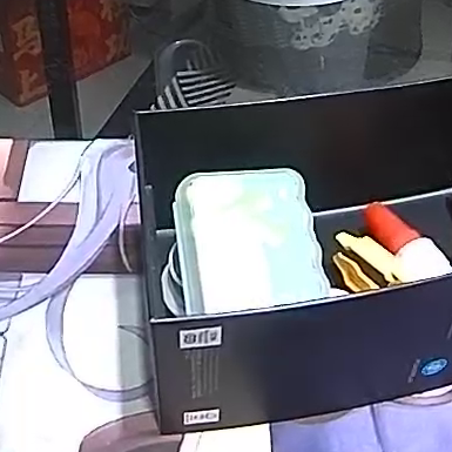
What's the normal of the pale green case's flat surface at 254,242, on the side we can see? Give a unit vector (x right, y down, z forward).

x=0.18, y=-0.49, z=-0.85

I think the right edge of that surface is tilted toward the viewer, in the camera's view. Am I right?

No

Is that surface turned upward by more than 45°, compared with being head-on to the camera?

No

